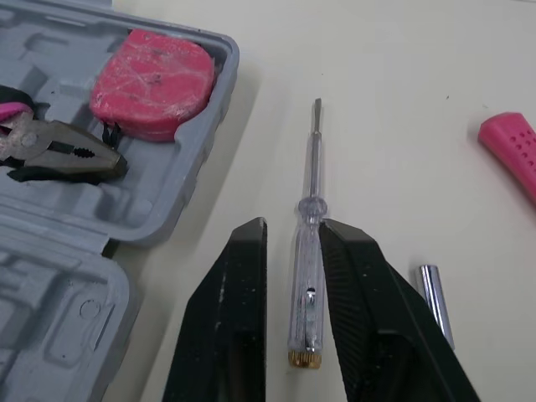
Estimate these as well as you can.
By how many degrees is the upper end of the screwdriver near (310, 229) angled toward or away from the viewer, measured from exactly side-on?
away from the viewer by 23°
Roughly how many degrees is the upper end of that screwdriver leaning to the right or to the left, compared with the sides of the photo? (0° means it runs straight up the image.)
to the right by 4°
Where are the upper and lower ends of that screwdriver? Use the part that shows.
(318, 99) and (301, 367)
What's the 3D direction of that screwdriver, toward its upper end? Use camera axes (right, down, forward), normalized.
[0.11, -0.91, 0.40]
